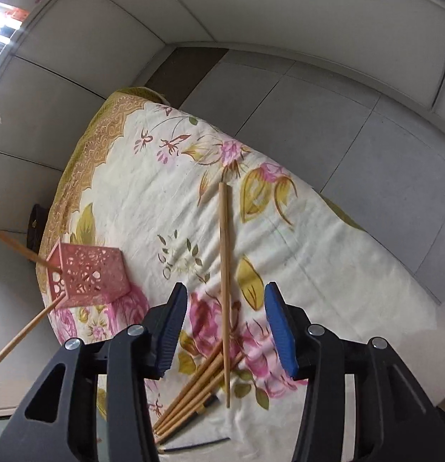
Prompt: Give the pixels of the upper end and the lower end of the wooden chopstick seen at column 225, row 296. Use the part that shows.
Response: column 223, row 182 and column 227, row 407

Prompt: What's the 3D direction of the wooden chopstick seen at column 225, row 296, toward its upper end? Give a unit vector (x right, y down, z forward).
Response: (-0.02, -0.99, 0.15)

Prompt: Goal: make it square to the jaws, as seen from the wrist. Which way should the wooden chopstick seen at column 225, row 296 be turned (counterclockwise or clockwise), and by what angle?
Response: Turn it 1° CW.

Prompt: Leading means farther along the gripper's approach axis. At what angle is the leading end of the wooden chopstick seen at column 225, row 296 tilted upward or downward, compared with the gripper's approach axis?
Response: 68° up.

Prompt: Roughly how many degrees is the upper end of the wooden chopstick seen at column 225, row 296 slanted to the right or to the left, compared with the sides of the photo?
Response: 1° left.

